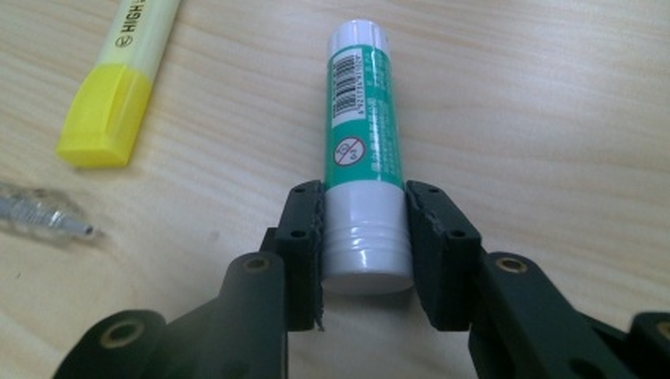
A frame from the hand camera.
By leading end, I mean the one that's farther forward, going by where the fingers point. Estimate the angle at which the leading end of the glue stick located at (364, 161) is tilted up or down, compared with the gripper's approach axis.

47 deg up

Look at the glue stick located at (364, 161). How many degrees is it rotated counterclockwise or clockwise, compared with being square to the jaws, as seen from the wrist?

0 deg

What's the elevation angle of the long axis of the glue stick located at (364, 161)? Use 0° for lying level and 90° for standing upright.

3 deg

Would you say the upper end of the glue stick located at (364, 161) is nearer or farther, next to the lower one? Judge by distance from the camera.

farther

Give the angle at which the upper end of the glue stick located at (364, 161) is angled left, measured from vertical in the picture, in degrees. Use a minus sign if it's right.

2

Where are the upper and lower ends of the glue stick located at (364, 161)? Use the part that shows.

(358, 20) and (369, 294)

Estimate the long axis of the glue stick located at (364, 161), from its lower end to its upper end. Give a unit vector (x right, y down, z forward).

x=0.00, y=-0.91, z=0.42

